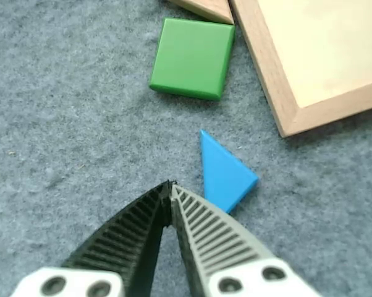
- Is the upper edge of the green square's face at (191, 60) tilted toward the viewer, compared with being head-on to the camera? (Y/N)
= N
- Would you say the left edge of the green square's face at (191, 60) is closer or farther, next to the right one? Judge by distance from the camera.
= farther
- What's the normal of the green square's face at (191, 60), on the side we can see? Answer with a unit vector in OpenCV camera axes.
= [-0.16, -0.08, -0.98]
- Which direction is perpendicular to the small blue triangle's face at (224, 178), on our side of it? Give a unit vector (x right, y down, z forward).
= [-0.17, -0.10, -0.98]
